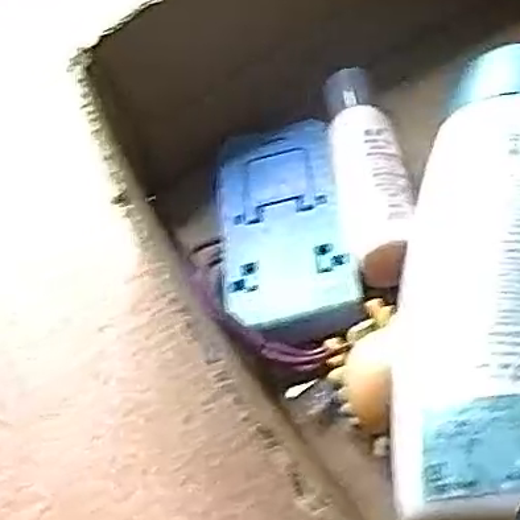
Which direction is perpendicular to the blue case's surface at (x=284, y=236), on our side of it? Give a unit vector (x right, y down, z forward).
(-0.23, -0.66, -0.72)

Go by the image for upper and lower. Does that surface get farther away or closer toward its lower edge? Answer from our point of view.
Closer.

